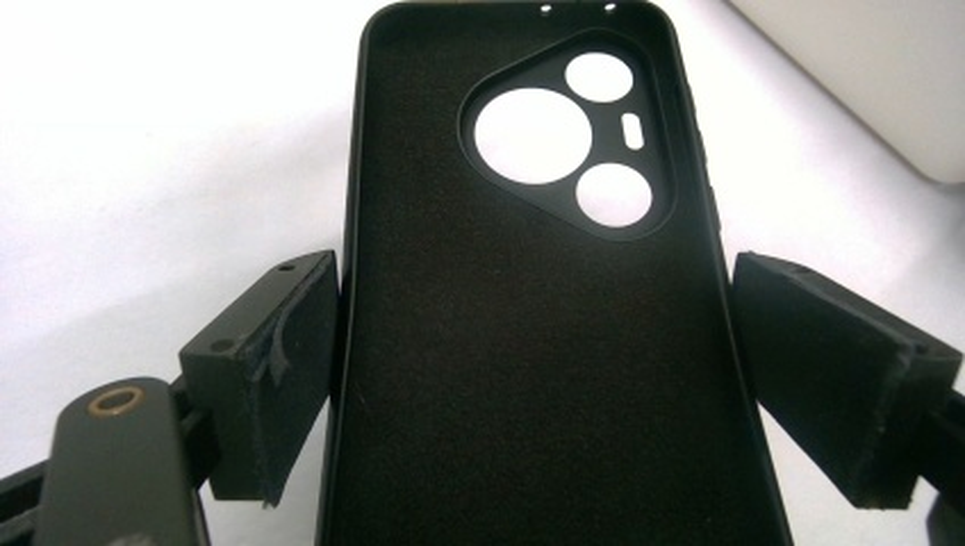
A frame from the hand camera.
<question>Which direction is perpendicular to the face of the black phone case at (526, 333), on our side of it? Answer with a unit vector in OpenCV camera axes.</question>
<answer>x=0.01, y=-0.41, z=-0.91</answer>
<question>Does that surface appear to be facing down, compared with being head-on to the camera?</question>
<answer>No.</answer>
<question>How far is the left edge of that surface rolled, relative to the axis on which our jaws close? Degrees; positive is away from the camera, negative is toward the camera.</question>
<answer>0</answer>
